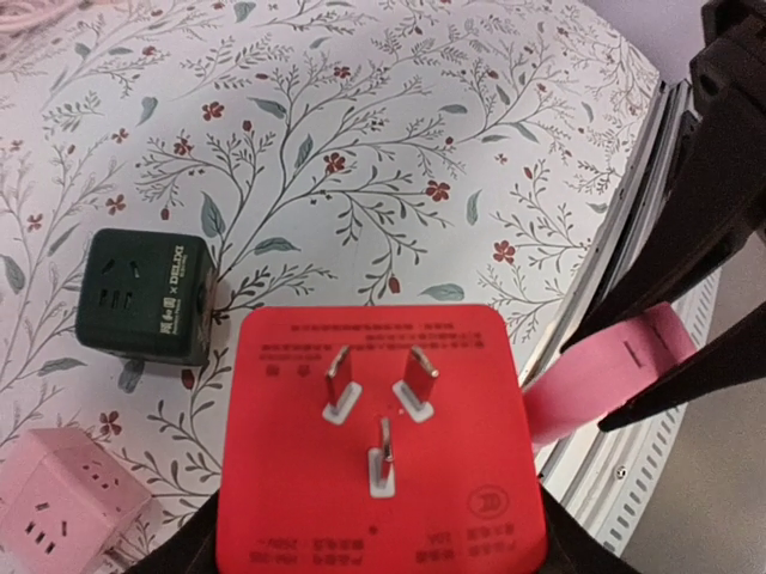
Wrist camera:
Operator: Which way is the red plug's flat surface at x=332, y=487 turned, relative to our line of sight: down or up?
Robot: Up.
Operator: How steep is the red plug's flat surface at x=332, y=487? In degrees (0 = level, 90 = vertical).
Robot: 27 degrees.
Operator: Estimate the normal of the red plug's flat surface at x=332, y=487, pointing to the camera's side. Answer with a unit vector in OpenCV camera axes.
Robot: [0.05, -0.65, -0.76]
